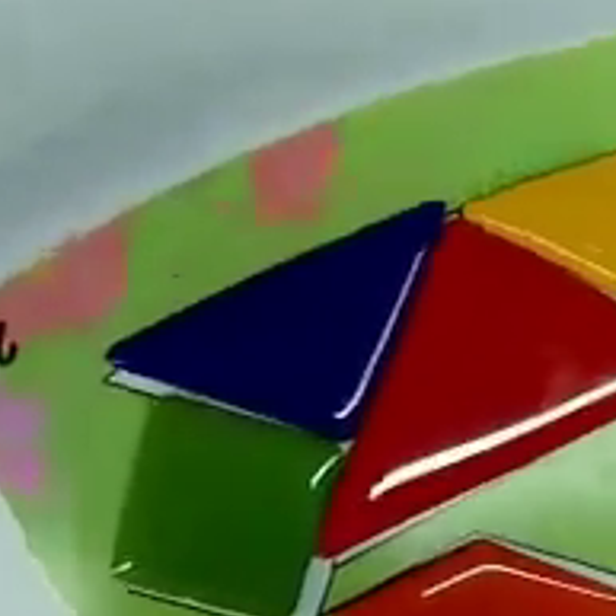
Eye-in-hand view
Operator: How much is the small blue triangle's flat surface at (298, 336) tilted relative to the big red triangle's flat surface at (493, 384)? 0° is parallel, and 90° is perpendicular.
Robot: 0°
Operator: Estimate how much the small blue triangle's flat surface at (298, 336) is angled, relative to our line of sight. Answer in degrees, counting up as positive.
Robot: 1
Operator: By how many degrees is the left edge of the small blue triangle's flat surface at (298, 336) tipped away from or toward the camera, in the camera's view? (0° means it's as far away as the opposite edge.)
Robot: 6° toward the camera
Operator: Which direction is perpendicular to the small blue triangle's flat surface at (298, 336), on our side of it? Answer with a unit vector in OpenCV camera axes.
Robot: [0.11, -0.06, -0.99]
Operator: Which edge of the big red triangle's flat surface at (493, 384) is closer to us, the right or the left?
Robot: the left edge
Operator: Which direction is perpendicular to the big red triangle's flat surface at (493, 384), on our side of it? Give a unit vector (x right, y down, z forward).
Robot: [0.11, -0.05, -0.99]
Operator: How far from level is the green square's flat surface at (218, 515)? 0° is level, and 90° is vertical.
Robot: 1°
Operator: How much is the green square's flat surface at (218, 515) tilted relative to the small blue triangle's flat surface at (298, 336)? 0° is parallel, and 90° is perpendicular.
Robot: 1°
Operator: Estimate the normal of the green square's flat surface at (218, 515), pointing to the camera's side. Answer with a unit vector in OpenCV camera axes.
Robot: [0.11, -0.05, -0.99]
